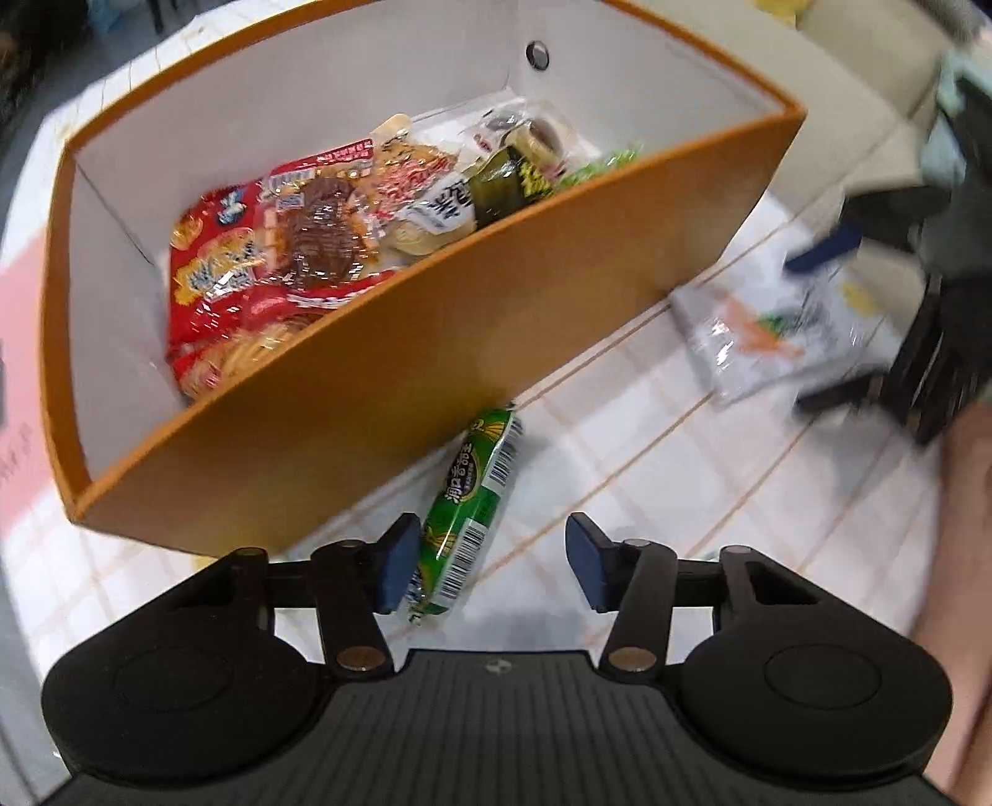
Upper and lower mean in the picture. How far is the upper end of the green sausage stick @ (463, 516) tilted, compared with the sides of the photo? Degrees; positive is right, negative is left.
22
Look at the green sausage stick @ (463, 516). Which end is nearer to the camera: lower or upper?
lower
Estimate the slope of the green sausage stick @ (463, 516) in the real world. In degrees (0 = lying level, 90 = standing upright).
1 degree
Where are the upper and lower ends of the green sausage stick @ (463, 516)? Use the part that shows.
(507, 406) and (420, 625)
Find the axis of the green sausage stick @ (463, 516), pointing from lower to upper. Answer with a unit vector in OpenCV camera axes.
(0.35, -0.86, 0.38)
